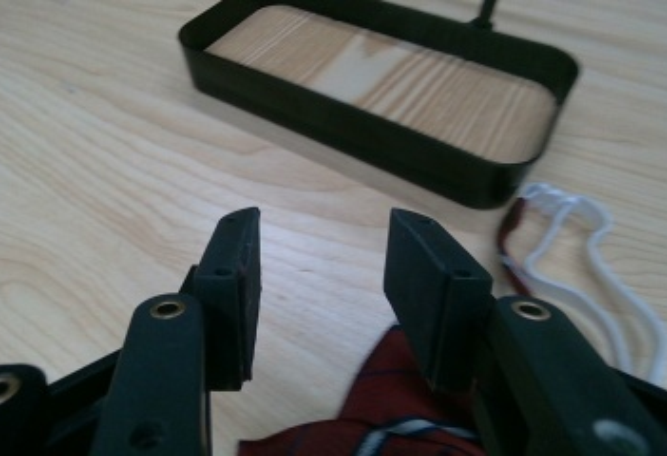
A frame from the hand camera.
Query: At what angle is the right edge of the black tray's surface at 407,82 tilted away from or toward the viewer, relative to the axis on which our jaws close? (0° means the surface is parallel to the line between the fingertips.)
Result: 3° toward
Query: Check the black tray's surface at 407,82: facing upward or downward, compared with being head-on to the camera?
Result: up
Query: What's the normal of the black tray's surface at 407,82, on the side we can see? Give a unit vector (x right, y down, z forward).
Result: (0.04, -0.57, -0.82)
